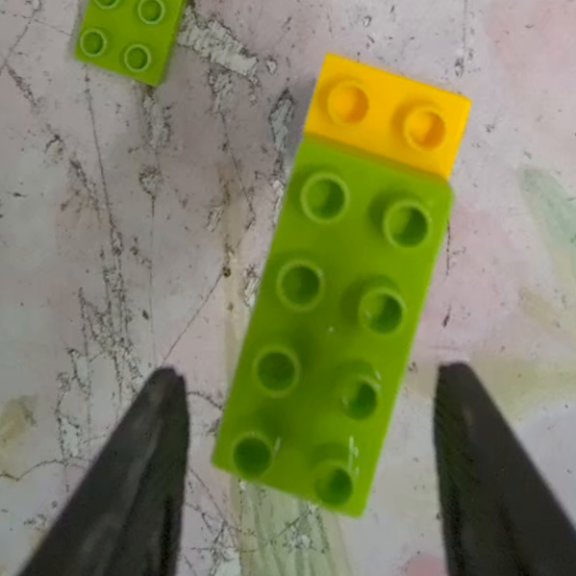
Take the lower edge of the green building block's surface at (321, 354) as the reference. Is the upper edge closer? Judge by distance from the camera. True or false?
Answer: True.
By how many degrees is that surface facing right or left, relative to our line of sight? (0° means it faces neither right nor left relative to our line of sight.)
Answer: 6° left.
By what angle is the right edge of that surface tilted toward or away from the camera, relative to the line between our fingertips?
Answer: 6° toward.
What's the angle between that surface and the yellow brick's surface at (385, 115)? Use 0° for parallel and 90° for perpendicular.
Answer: 14°.
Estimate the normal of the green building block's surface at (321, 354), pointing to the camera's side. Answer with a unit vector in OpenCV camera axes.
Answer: (-0.13, 0.39, -0.91)
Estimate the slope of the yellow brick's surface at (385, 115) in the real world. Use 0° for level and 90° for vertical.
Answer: 12°.
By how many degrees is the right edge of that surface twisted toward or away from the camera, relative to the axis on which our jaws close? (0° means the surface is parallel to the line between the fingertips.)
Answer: 1° toward.
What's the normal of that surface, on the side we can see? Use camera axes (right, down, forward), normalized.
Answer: (-0.05, 0.18, -0.98)
